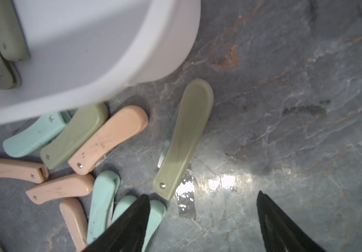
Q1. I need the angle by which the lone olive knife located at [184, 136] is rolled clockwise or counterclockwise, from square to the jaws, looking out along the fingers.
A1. clockwise by 22 degrees

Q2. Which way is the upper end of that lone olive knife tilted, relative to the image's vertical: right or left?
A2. right

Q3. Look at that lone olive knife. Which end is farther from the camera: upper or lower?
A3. lower

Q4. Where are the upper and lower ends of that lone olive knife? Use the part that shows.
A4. [204, 80] and [161, 198]

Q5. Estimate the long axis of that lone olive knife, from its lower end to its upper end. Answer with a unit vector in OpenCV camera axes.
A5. [0.33, -0.90, -0.26]

